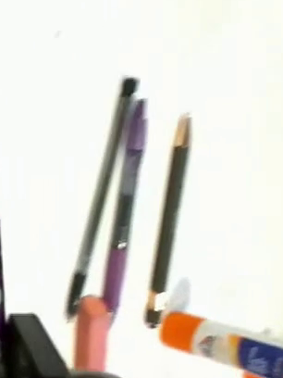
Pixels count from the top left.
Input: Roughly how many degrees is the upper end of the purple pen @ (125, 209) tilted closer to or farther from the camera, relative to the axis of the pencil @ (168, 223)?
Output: 2 degrees farther
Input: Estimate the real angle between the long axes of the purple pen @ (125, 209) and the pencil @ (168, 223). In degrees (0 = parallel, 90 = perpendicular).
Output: 2 degrees
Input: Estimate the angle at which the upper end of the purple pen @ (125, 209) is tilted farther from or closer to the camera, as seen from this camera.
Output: 6 degrees closer
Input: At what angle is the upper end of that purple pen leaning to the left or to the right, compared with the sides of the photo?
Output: 9 degrees right
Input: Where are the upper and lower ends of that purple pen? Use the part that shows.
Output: (141, 99) and (109, 314)
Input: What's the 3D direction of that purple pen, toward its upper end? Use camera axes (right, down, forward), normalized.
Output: x=0.12, y=-0.99, z=-0.08
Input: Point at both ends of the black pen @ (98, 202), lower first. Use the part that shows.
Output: (68, 318) and (130, 77)
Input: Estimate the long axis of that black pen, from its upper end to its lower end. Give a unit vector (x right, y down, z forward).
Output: x=-0.22, y=0.97, z=-0.07
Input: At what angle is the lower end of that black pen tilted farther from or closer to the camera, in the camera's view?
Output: 3 degrees closer
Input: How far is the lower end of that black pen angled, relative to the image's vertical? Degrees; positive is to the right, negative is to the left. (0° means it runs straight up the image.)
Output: -14
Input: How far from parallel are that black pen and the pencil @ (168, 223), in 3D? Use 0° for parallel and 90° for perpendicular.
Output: 12 degrees
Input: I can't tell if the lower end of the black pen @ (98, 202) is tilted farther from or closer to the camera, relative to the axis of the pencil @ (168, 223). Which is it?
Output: Closer
